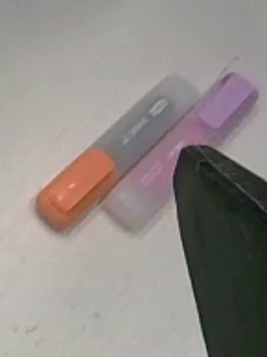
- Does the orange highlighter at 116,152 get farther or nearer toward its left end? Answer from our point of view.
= nearer
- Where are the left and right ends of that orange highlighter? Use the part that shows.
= 45,222 and 188,81
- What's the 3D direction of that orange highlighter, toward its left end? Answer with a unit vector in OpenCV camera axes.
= x=-0.61, y=0.63, z=-0.48
